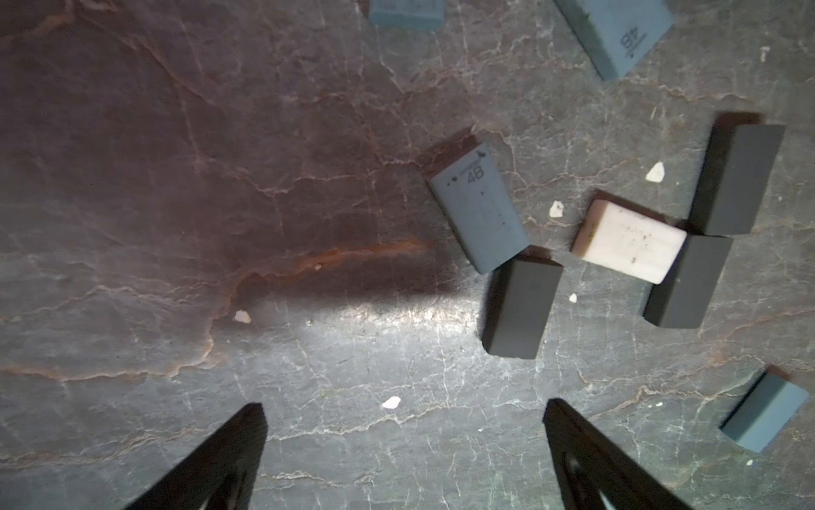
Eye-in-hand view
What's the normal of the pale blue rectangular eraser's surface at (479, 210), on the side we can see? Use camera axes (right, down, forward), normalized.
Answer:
[0.13, 0.30, -0.95]
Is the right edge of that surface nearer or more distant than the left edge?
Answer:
More distant.
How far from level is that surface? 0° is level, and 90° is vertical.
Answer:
1 deg.
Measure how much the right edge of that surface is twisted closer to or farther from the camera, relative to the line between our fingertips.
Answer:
7 deg farther from the camera.
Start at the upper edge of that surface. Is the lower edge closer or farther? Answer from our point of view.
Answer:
Farther.
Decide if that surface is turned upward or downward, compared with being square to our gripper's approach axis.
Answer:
Upward.
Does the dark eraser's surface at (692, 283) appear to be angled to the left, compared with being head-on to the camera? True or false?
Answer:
False.
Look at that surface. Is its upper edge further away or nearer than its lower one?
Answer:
Nearer.
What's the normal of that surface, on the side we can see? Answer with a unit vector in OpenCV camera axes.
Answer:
[0.13, 0.30, -0.95]
